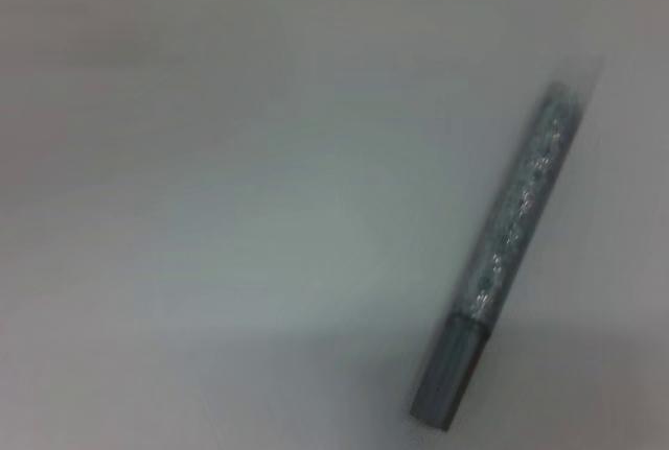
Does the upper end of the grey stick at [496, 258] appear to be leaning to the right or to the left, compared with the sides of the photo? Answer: To the right.
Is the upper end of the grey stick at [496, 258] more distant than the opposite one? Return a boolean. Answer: True
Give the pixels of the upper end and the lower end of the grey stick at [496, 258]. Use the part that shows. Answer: [572, 85] and [425, 424]
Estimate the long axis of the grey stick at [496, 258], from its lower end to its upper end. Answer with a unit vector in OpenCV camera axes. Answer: (0.44, -0.87, 0.23)
